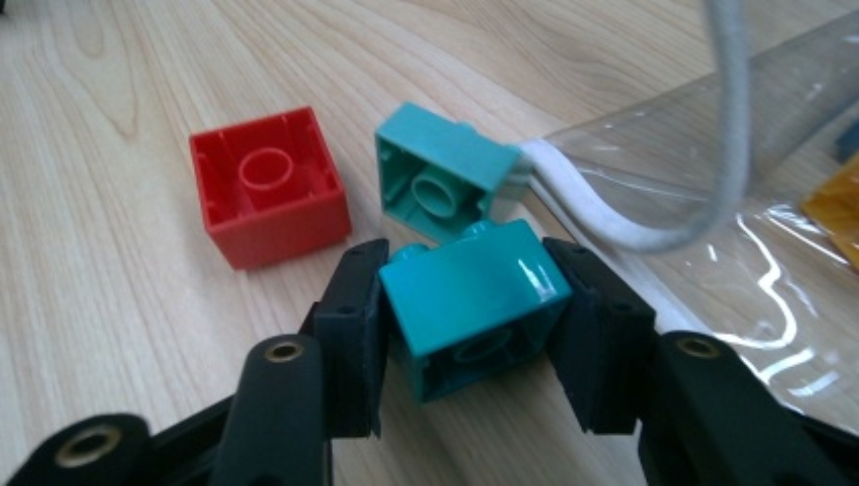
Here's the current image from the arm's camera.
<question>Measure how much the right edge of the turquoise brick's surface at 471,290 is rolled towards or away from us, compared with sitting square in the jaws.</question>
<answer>0 degrees</answer>
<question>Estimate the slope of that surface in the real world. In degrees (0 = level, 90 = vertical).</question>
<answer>2 degrees</answer>
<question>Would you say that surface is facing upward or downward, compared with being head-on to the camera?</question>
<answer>Up</answer>
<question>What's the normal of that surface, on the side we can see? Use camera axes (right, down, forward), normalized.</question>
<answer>[0.01, -0.57, -0.82]</answer>
